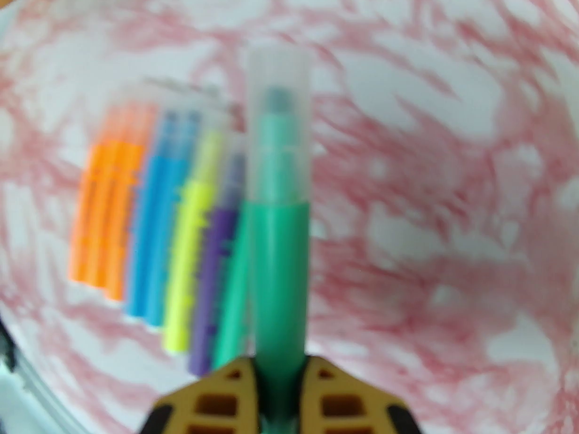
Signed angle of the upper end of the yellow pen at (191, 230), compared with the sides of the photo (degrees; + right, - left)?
11
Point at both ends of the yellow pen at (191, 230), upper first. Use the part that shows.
(220, 110) and (172, 352)
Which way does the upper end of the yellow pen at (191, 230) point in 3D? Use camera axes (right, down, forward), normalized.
(0.23, -0.97, -0.02)
